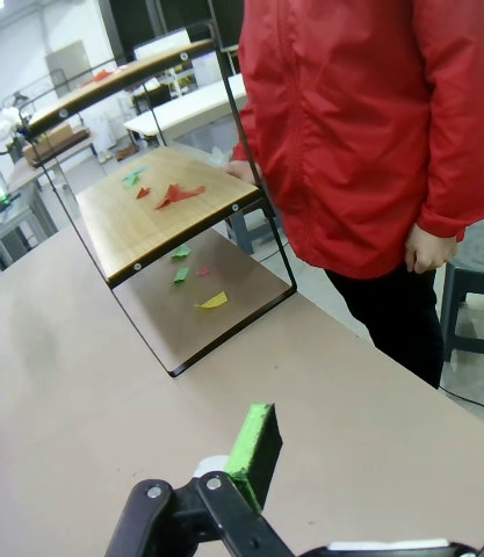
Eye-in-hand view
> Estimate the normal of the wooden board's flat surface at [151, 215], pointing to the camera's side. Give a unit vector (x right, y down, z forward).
x=-0.34, y=-0.76, z=-0.56
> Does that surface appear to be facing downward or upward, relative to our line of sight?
upward
